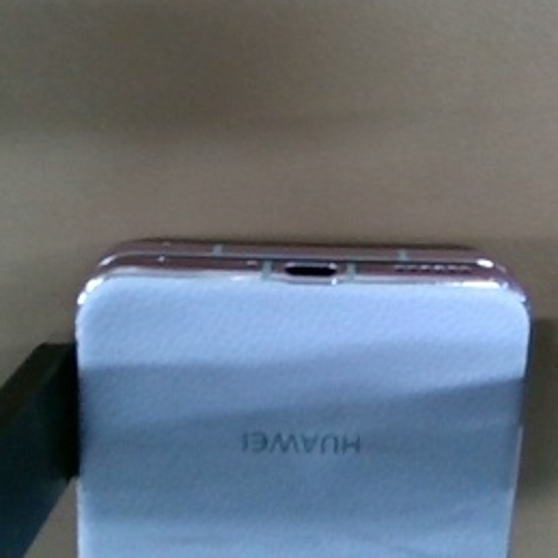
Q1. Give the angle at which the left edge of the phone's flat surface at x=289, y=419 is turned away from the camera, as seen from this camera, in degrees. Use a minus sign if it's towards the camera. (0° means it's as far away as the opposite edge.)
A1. 2

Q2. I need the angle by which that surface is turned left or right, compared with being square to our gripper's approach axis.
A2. 4 deg right

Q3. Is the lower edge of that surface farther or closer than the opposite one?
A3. farther

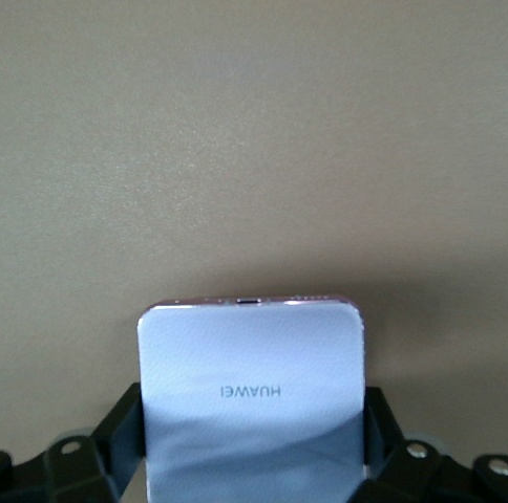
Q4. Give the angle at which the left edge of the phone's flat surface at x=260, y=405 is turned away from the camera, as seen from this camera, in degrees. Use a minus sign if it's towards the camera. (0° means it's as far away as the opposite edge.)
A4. 2

